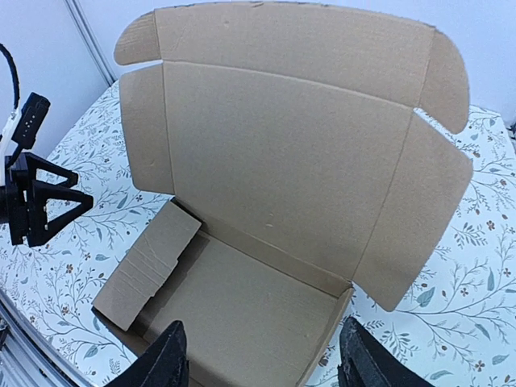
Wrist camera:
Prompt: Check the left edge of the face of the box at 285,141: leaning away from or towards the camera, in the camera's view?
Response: away

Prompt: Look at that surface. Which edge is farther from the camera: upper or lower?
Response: lower

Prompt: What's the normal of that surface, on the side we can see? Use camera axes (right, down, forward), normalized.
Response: [-0.54, 0.48, -0.69]

